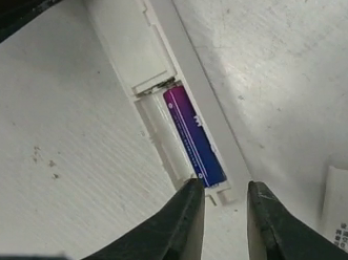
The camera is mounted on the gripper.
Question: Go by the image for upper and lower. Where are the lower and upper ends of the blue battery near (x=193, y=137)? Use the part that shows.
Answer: (x=214, y=185) and (x=171, y=88)

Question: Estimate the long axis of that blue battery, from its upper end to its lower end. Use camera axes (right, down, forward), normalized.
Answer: x=0.41, y=0.91, z=0.01

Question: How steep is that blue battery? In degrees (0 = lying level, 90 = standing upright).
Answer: 3°.

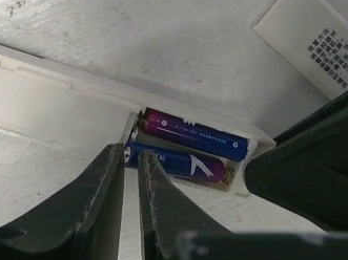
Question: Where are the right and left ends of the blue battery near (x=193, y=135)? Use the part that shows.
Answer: (x=247, y=152) and (x=140, y=119)

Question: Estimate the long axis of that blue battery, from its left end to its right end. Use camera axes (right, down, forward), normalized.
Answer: x=0.92, y=0.28, z=0.28

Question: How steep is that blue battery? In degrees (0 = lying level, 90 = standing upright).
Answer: 1°.

